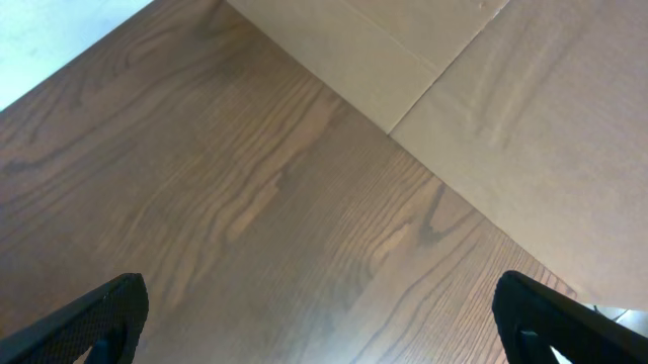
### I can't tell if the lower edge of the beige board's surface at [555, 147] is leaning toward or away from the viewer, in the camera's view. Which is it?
Away.

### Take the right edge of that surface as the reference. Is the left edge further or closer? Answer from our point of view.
Further.

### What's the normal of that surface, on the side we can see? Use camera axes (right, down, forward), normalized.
x=-0.65, y=0.72, z=-0.25

